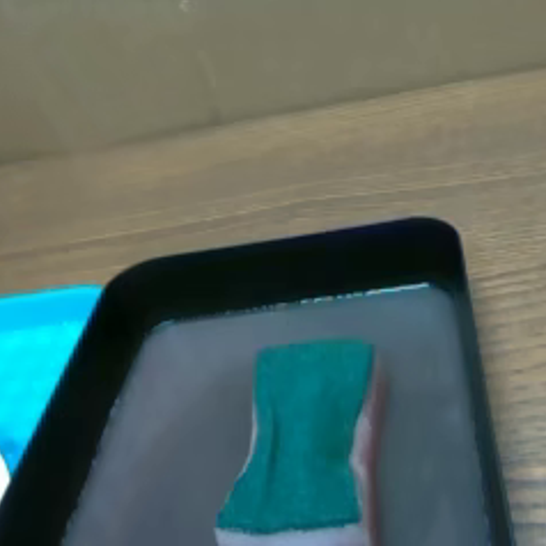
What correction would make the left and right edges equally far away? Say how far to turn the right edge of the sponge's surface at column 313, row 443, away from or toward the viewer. turn it away from the viewer by 15°
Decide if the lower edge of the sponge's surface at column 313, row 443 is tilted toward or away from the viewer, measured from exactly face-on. toward
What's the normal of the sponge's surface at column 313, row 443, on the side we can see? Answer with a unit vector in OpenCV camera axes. x=-0.23, y=-0.77, z=-0.59
